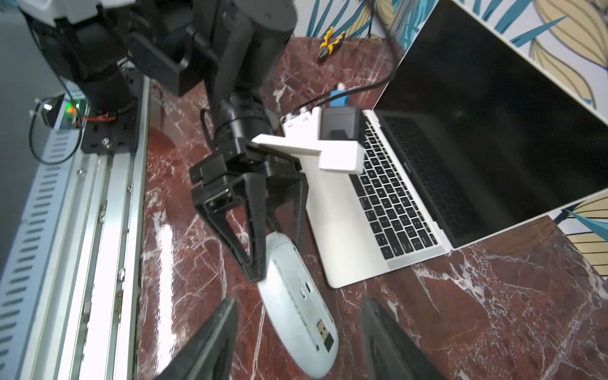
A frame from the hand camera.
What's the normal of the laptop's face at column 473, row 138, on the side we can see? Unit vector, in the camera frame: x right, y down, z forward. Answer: [-0.93, 0.13, -0.34]
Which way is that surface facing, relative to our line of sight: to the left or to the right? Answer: left
